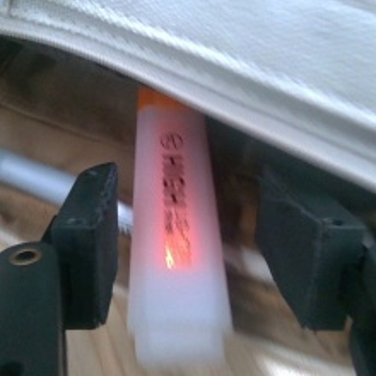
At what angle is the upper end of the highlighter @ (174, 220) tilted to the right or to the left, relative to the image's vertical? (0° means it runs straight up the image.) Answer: 2° left.
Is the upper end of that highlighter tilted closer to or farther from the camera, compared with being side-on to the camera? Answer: Farther.
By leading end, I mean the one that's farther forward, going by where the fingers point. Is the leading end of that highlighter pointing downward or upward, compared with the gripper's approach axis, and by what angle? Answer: 39° up.
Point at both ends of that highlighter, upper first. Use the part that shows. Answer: (170, 86) and (178, 366)
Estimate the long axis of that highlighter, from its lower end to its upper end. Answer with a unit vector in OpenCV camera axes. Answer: (-0.04, -0.87, 0.50)
